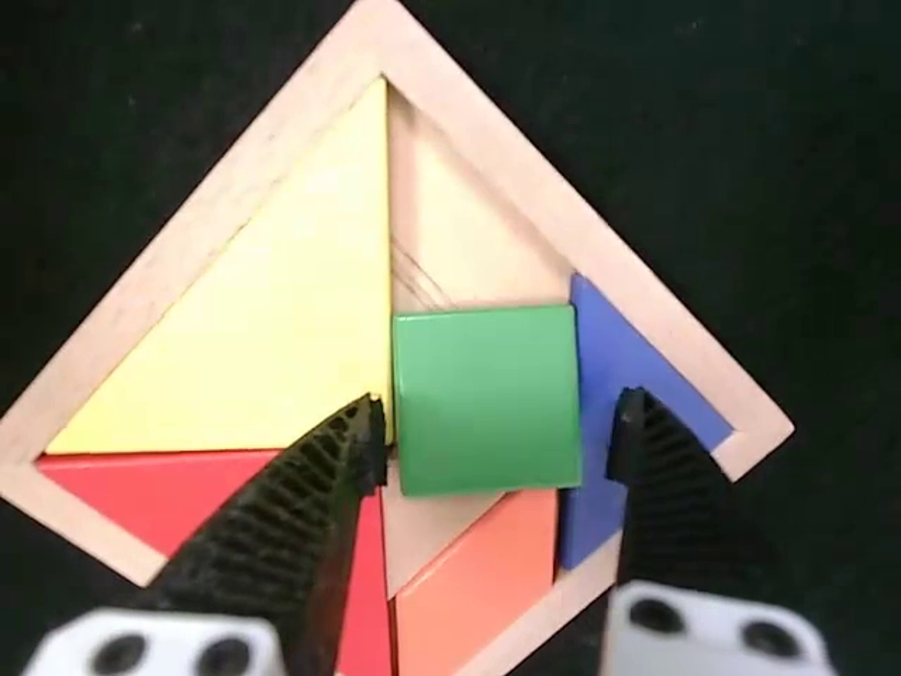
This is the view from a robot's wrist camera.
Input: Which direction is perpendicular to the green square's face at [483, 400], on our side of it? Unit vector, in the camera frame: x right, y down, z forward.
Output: x=0.05, y=0.16, z=-0.99
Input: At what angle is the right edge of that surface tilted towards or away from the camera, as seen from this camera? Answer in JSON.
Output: {"direction": "away", "degrees": 6}
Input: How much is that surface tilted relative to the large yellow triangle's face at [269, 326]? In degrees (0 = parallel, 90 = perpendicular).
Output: 8 deg.
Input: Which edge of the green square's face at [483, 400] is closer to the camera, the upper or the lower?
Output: Upper.
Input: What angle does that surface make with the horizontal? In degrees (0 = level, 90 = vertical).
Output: 9 deg.
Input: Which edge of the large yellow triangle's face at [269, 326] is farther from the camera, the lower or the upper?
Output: Lower.
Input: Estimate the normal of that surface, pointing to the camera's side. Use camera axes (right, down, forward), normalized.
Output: x=0.08, y=0.30, z=-0.95
